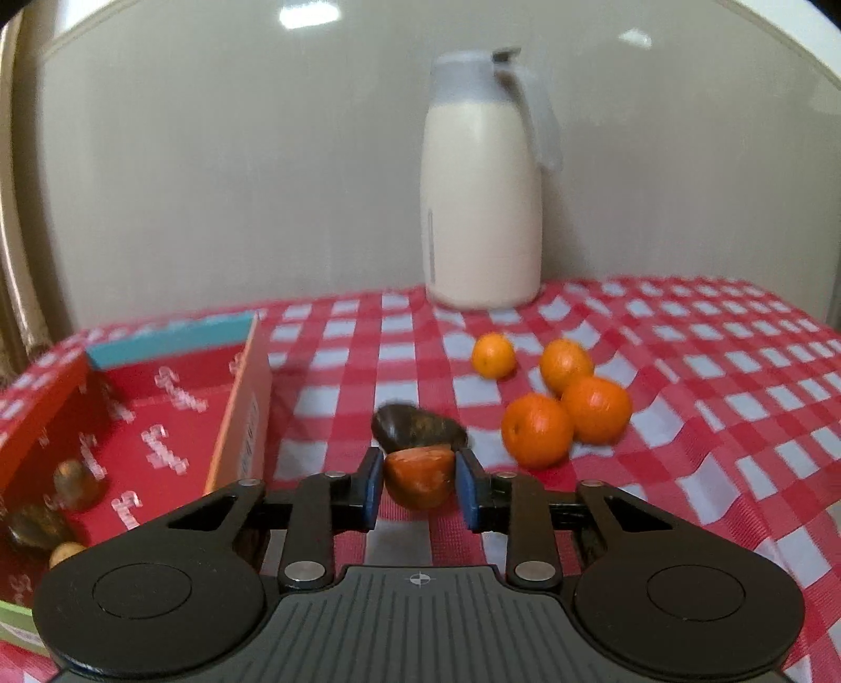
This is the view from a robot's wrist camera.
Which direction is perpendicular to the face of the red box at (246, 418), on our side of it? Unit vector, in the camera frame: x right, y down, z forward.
(0.97, -0.13, 0.22)
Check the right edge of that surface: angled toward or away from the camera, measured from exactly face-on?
away
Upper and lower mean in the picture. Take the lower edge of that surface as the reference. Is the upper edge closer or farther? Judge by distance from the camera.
farther
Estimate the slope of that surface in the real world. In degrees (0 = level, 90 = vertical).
88 degrees
